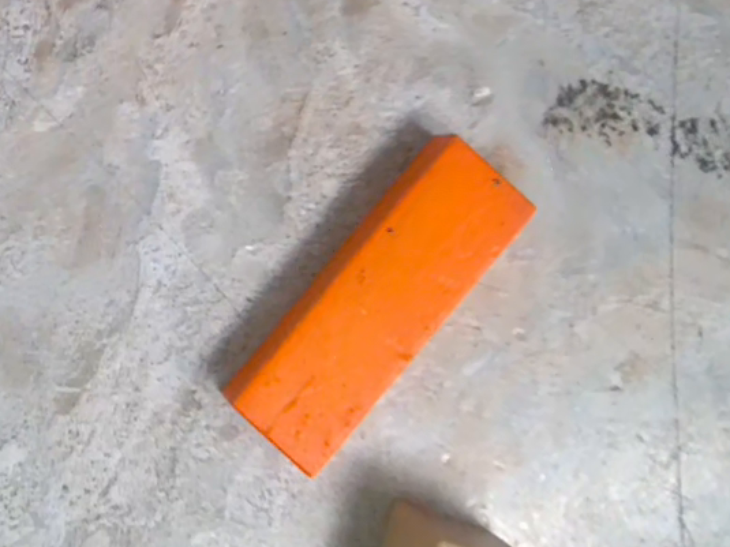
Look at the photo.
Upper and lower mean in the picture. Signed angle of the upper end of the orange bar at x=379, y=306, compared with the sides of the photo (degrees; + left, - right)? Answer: -40
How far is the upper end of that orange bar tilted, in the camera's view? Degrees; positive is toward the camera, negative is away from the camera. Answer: -7
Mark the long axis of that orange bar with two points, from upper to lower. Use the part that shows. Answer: x=495, y=166 and x=267, y=440
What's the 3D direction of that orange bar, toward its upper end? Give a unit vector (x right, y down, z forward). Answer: [0.64, -0.76, 0.13]
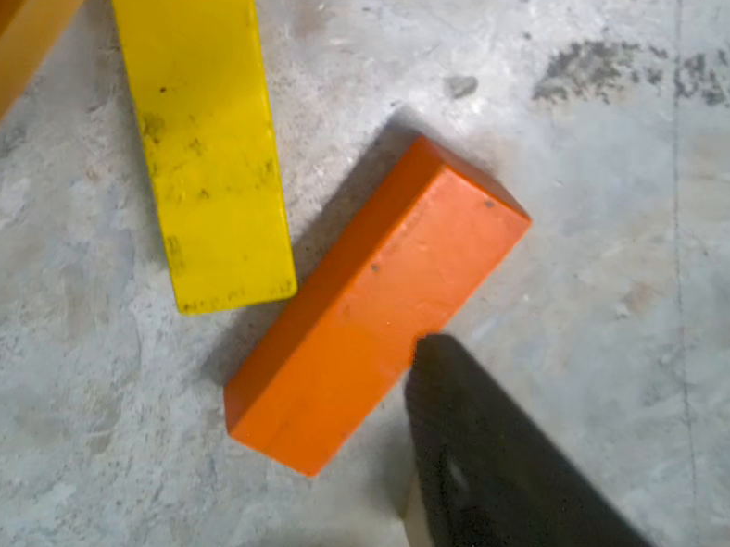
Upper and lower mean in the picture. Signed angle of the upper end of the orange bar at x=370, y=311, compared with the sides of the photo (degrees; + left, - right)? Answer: -39
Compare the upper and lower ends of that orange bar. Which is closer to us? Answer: upper
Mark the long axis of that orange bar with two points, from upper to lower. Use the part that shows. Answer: x=482, y=171 and x=249, y=460
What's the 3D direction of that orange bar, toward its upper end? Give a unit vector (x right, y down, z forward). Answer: [0.62, -0.69, -0.37]
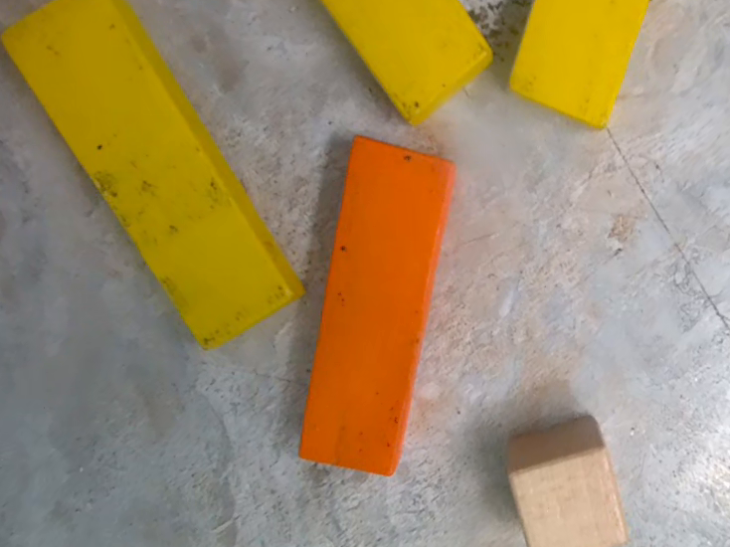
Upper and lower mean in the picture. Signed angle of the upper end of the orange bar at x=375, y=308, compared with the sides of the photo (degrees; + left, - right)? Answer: -10
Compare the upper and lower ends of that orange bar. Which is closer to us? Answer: upper
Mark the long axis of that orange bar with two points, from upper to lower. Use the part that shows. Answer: x=404, y=147 and x=345, y=470
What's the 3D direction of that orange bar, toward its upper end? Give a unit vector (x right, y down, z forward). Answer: [0.19, -0.97, -0.14]
